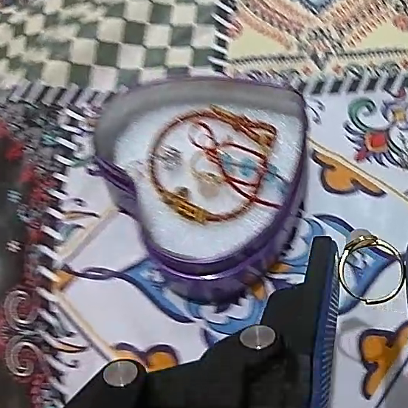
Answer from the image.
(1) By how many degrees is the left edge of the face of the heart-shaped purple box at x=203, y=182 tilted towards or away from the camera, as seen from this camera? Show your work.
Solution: Normal (right, down, forward): [-0.11, -0.56, -0.82]
Result: 8° away
